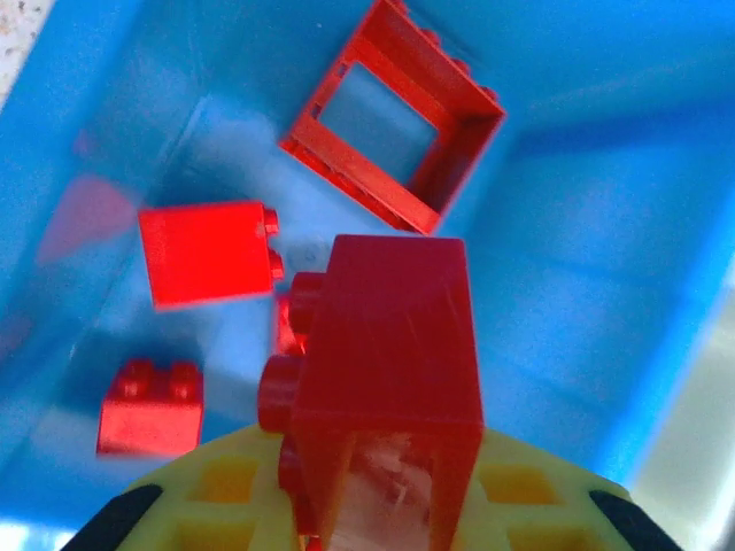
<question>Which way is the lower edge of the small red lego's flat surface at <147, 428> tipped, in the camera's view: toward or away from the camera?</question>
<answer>Away</answer>
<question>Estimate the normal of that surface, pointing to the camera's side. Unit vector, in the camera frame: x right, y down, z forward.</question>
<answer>[0.33, 0.12, -0.94]</answer>
